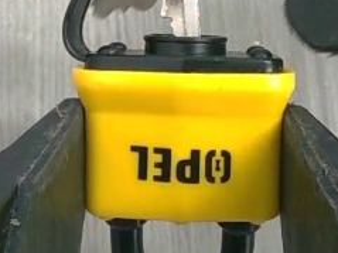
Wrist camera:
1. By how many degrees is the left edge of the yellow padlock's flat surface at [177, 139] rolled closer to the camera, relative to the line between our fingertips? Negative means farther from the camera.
-3
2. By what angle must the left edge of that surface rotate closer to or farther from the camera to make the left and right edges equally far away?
Turn it 4° closer to the camera.
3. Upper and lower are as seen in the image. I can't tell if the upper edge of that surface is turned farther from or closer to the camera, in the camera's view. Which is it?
Closer.
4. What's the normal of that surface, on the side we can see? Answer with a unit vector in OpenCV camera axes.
[-0.07, 0.28, -0.96]
